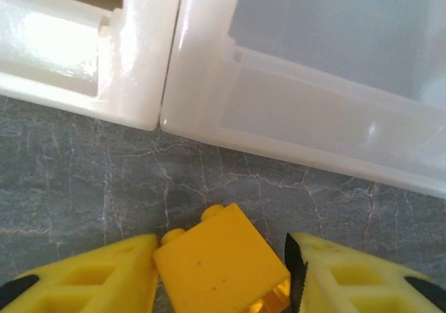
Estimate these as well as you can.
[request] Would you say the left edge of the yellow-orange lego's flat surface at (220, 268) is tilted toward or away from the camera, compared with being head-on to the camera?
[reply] away
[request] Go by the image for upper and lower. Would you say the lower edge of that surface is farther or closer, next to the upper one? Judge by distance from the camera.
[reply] closer
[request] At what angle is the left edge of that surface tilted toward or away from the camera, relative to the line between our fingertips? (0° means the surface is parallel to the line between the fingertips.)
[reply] 10° away
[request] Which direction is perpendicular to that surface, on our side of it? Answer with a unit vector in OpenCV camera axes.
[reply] x=-0.20, y=-0.62, z=-0.76
